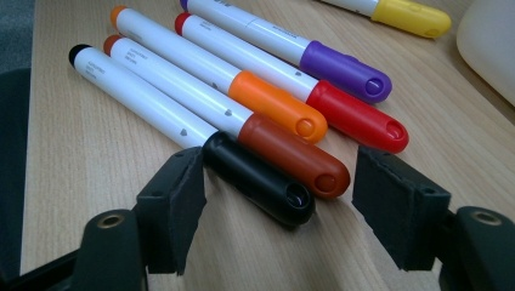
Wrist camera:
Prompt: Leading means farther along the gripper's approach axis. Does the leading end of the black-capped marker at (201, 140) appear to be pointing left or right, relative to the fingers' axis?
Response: Left.

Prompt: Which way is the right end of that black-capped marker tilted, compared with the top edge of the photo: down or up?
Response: Down.

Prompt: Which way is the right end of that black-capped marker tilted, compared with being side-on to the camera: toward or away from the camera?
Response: Toward the camera.

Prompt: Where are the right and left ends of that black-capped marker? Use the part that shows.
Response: (309, 218) and (73, 47)

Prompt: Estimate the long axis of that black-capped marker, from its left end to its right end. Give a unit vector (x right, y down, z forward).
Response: (0.79, 0.53, -0.30)

